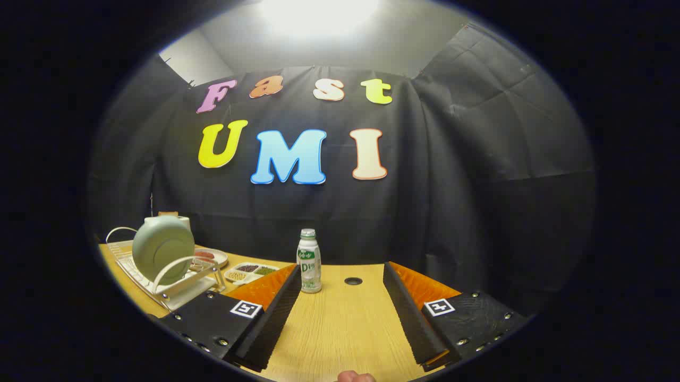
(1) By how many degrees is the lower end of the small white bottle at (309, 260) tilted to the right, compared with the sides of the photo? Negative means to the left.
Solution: 5
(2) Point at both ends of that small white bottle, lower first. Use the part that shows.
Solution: (312, 292) and (307, 228)
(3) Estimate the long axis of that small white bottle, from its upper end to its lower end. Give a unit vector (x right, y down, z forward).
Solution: [0.03, 0.99, -0.17]
